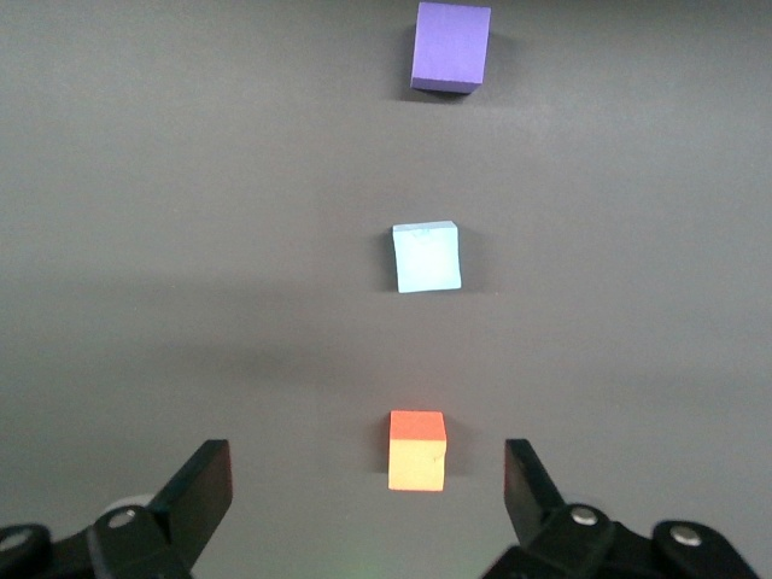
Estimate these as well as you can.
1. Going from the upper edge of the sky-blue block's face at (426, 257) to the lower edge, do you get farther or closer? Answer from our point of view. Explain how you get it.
Normal (right, down, forward): (0.01, 0.23, -0.97)
Result: farther
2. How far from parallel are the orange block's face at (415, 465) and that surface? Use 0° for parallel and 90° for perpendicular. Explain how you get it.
Normal (right, down, forward): (-0.01, 0.24, -0.97)
Other normal: (0.01, 0.23, -0.97)
Result: 1 deg
